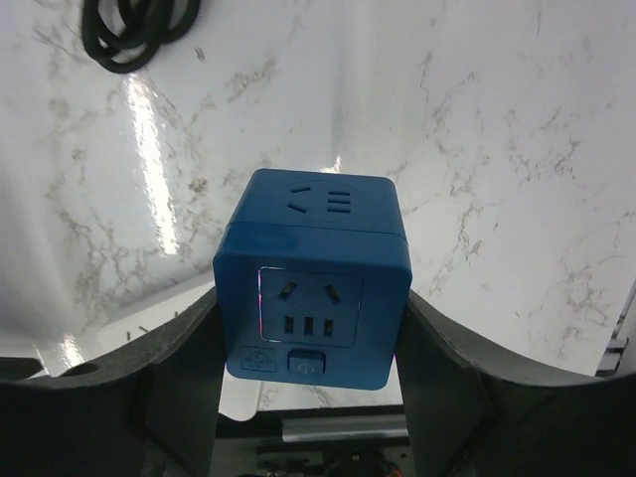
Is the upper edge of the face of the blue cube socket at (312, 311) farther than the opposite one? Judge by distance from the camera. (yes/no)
no
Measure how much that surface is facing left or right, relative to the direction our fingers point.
left by 4 degrees
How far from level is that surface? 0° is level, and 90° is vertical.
9 degrees
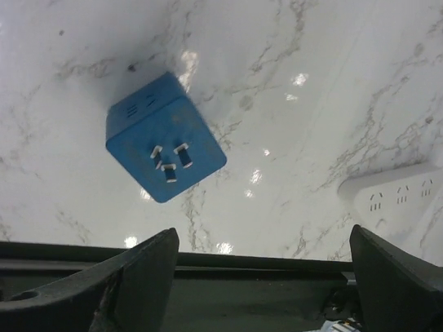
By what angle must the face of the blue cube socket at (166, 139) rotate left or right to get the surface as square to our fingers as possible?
turn it left by 23 degrees
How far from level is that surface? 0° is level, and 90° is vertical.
3 degrees
